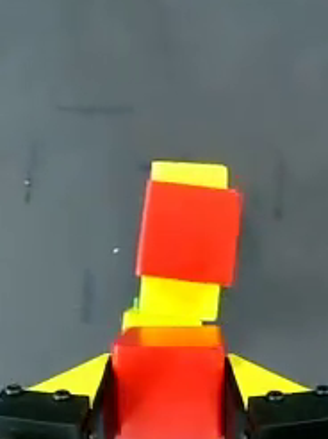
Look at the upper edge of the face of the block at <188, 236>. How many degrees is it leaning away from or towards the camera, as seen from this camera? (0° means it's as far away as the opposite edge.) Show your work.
Normal (right, down, forward): (-0.02, -0.10, -0.99)
Result: 3 degrees away
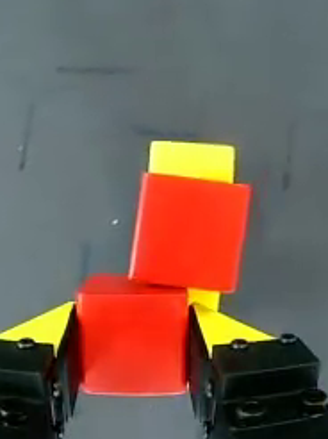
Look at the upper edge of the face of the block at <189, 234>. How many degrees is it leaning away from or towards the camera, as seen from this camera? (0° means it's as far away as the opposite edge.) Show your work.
Normal (right, down, forward): (-0.04, 0.03, -1.00)
Result: 4 degrees towards
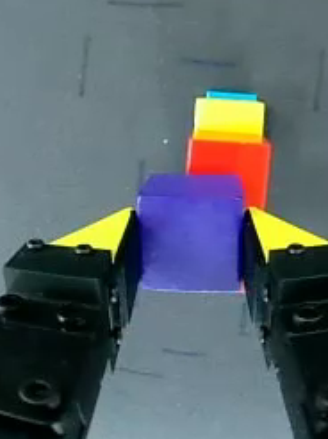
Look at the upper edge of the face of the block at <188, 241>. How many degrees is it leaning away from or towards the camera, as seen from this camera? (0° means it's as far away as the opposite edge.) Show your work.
Normal (right, down, forward): (-0.16, 0.39, -0.91)
Result: 27 degrees towards
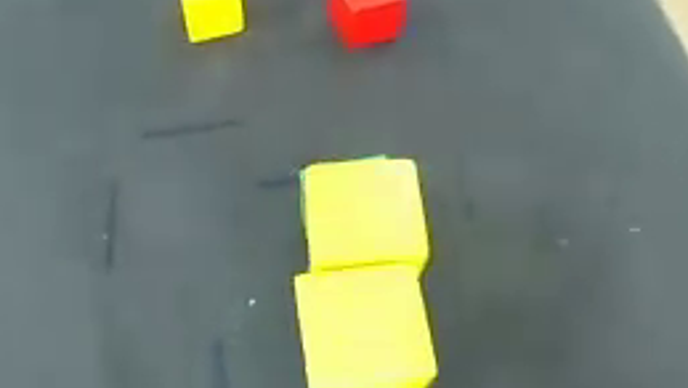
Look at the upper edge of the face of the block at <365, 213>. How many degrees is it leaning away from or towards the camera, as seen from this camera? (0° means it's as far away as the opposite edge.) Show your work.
Normal (right, down, forward): (0.03, -0.50, -0.87)
Result: 28 degrees away
